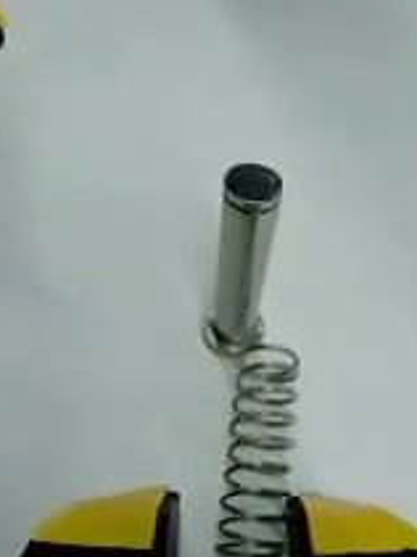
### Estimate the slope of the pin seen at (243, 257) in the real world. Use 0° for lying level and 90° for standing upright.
89°

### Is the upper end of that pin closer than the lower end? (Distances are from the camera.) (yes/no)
Yes

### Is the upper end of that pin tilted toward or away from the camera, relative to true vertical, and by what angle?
1° away

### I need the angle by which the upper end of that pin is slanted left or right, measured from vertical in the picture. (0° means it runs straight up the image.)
9° right

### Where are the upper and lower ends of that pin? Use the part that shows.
(258, 164) and (227, 350)

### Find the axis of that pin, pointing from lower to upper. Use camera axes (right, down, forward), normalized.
[0.05, -0.59, -0.80]

